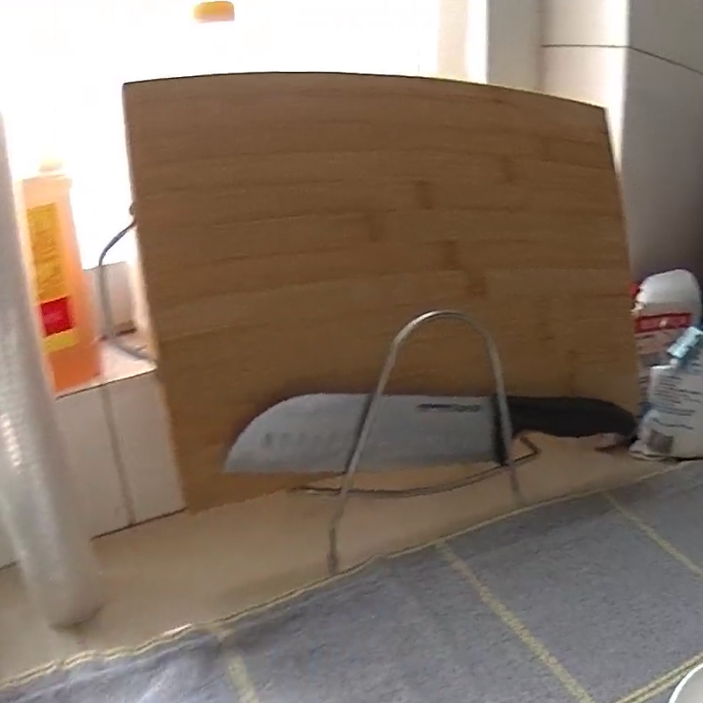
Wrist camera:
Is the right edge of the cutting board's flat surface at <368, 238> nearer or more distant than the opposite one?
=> more distant
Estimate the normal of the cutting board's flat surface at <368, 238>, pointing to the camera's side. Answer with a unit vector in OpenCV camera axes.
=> (0.42, -0.02, -0.91)
